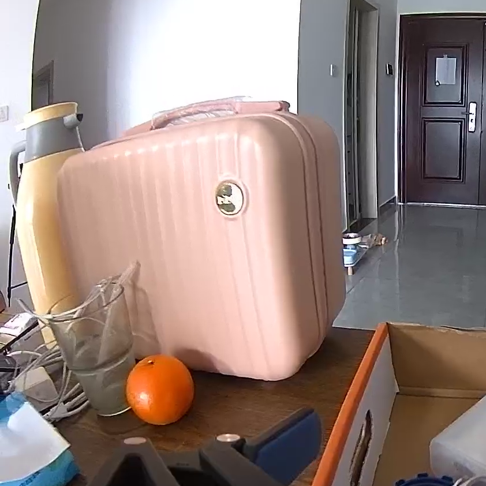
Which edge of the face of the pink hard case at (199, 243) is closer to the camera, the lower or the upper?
Upper.
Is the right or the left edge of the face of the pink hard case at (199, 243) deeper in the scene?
Left.
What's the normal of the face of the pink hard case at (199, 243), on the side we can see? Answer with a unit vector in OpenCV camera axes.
x=-0.48, y=0.31, z=-0.82
